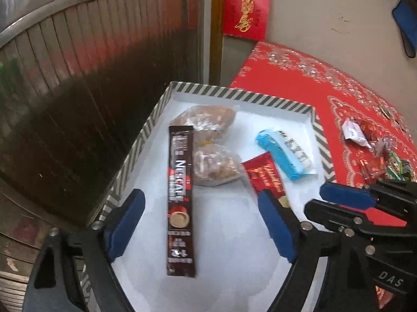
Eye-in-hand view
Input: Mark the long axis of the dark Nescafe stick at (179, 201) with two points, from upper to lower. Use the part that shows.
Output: (181, 124) and (181, 277)
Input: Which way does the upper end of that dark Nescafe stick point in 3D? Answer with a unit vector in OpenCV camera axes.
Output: (-0.04, -0.94, 0.34)
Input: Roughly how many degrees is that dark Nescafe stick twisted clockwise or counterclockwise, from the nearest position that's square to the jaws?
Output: Counterclockwise by 2 degrees.
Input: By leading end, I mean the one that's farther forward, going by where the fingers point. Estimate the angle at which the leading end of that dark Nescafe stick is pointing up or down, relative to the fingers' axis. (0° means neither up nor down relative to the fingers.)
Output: Up by 51 degrees.
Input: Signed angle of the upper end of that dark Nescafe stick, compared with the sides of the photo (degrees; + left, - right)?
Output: 0
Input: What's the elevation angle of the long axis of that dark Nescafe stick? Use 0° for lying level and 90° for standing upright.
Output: 14 degrees.
